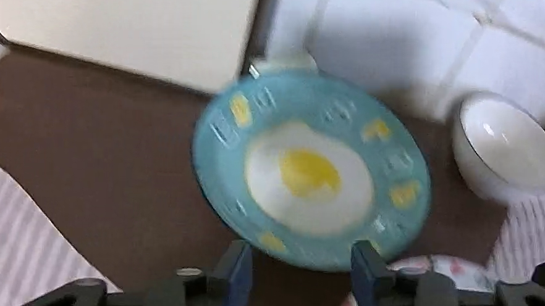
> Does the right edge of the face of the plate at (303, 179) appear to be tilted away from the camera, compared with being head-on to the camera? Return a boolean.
True
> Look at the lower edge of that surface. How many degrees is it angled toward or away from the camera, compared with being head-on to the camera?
36° toward.
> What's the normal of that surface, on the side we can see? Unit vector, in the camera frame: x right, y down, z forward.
(0.22, -0.61, -0.77)
